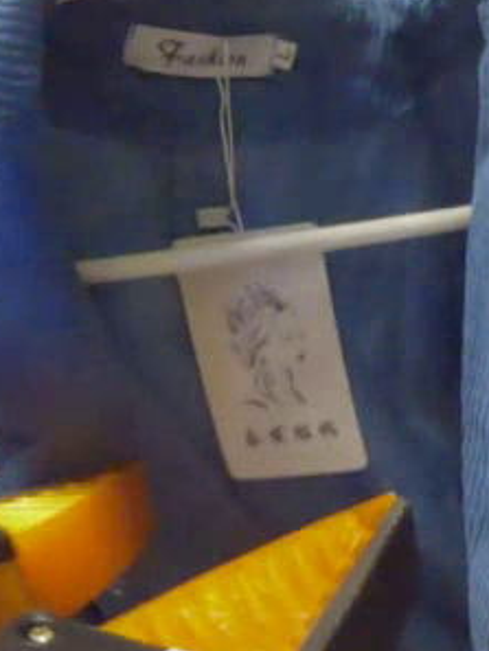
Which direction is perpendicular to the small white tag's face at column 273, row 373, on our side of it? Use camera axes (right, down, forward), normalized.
[-0.02, 0.40, -0.92]
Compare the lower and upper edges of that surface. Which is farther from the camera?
the lower edge
